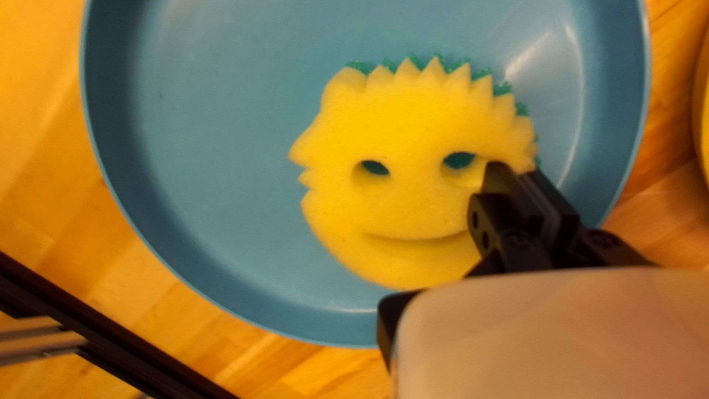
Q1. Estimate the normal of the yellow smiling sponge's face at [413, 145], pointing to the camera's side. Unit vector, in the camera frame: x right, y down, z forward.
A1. (-0.11, 0.49, -0.87)

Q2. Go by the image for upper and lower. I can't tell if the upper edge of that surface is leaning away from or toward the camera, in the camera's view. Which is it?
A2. toward

